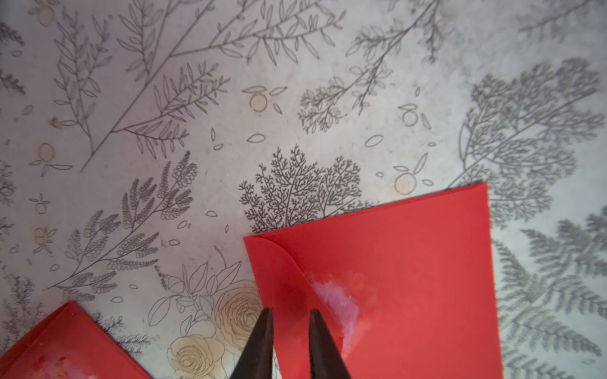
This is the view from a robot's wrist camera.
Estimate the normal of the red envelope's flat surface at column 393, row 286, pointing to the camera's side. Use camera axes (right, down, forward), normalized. (-0.03, 0.16, -0.99)
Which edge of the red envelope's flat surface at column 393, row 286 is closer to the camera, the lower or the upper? the upper edge
